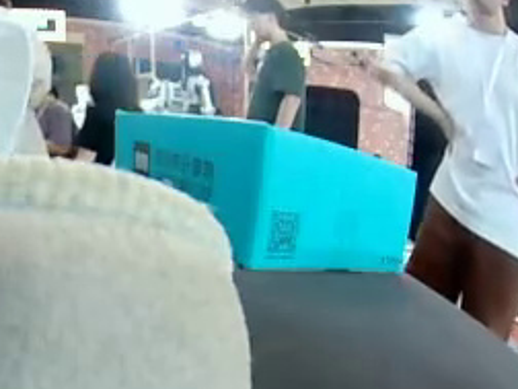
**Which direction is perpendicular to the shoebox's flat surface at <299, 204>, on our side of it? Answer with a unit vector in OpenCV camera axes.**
x=0.62, y=0.21, z=-0.75

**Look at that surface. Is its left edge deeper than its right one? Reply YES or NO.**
NO

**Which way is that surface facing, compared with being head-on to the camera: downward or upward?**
downward

